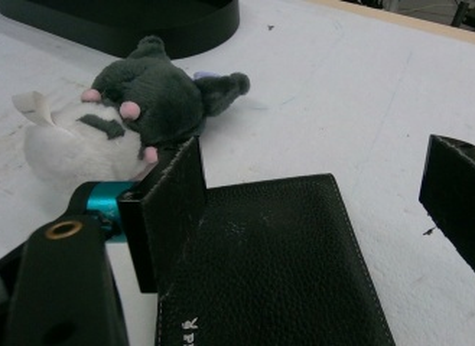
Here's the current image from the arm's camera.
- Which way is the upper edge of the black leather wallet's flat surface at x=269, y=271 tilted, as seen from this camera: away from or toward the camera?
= Away from the camera.
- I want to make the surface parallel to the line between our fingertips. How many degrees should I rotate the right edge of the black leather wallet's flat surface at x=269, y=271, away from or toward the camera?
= Turn it toward the camera by 1°.
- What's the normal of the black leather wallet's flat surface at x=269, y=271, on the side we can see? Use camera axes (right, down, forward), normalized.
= x=-0.10, y=-0.63, z=-0.77
